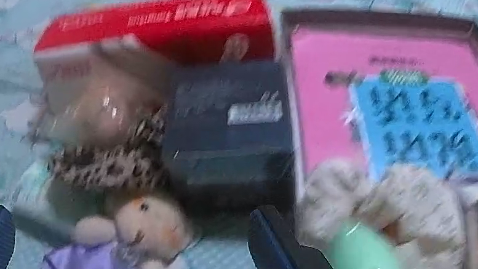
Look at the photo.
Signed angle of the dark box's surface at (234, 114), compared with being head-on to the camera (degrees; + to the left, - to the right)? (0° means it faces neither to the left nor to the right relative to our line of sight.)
5

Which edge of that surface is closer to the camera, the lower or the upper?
Lower

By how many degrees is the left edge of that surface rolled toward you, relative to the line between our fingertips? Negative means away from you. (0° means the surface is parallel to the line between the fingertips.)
-15

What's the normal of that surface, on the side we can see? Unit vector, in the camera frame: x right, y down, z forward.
x=-0.06, y=-0.62, z=-0.78

